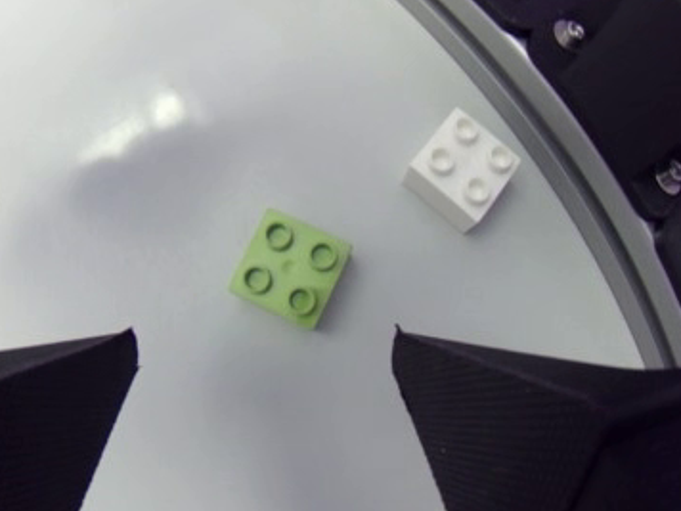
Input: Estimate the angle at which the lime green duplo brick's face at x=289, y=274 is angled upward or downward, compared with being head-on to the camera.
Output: Upward by 4 deg
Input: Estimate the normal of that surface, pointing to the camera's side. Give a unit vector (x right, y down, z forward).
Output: (-0.01, -0.11, -0.99)
